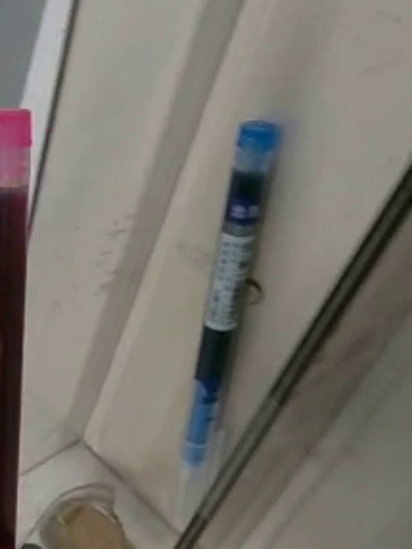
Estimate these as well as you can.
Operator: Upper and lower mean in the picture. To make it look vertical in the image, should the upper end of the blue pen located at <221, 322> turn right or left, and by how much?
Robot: Turn it left by 11 degrees
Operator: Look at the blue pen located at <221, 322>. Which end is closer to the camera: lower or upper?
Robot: Upper
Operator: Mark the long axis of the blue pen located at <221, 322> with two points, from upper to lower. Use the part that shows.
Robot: <260, 121> and <184, 506>
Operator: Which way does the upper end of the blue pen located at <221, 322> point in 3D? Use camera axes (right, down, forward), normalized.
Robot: (0.13, -0.88, -0.45)
